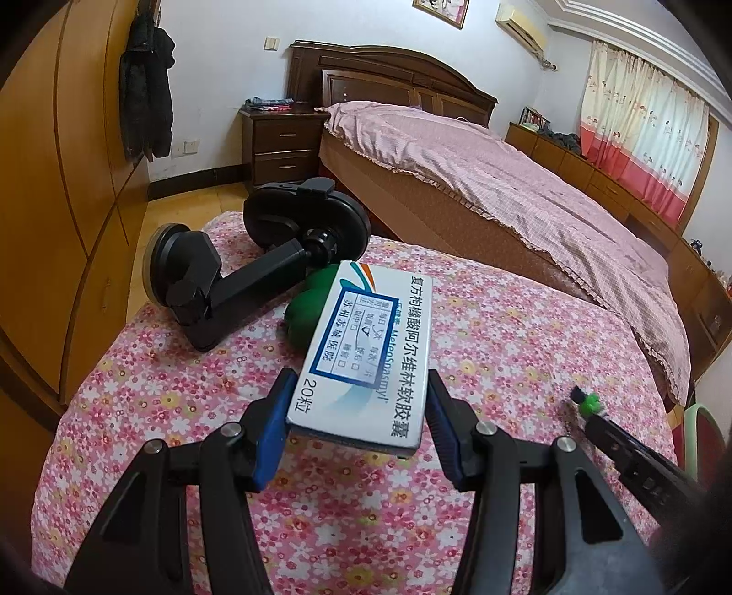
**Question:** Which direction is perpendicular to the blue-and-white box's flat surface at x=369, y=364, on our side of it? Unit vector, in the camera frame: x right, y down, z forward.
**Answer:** [0.08, -0.65, -0.76]

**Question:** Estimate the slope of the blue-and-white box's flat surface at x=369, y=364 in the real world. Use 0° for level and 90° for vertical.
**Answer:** 9 degrees

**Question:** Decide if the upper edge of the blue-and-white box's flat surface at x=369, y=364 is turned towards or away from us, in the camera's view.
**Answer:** Away from us

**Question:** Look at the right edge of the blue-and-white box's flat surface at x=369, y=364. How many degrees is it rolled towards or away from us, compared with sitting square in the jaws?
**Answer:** Away from us by 3 degrees

